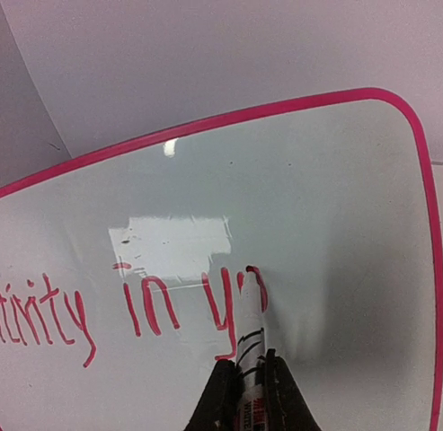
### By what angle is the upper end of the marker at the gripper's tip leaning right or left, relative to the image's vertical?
0°

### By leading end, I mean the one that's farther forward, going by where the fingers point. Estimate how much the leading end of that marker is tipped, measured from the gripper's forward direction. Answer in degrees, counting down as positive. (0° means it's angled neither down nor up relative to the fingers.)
12

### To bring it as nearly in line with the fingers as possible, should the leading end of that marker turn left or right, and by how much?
0°

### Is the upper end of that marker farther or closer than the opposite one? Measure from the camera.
farther

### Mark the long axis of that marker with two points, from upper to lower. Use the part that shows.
(251, 266) and (251, 430)

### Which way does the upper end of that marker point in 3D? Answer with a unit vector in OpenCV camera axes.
[0.09, -0.25, 0.96]

